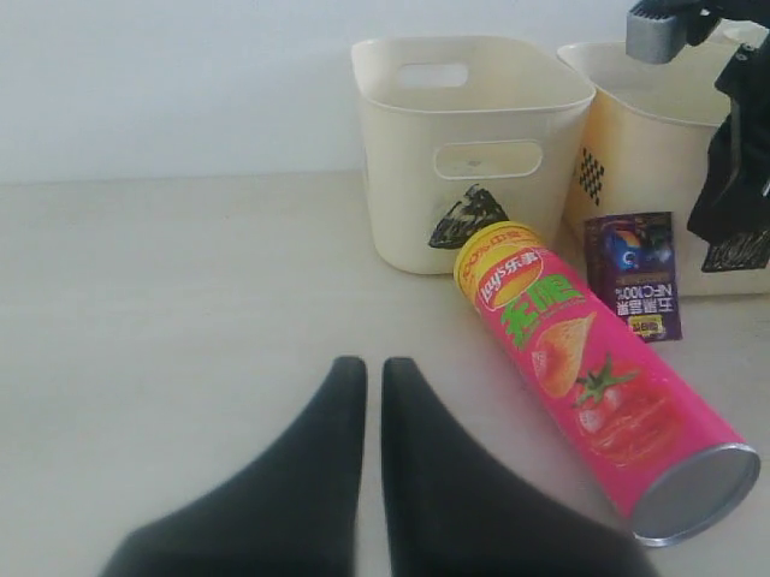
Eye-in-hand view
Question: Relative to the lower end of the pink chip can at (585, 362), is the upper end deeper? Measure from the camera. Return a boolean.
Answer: true

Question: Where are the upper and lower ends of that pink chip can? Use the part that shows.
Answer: (475, 233) and (719, 519)

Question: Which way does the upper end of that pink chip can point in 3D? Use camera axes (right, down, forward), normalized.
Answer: [-0.30, -0.57, 0.77]

